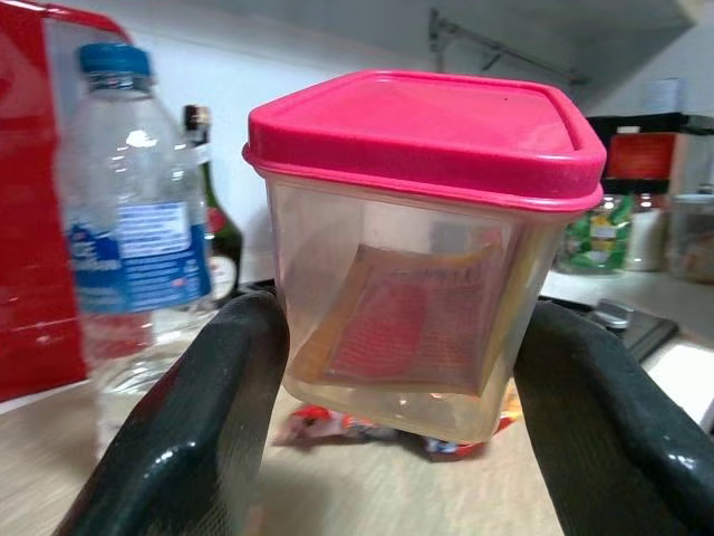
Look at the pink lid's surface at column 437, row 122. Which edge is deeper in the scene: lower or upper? The upper edge.
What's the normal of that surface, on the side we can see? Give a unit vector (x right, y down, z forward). (0.05, -0.87, -0.49)
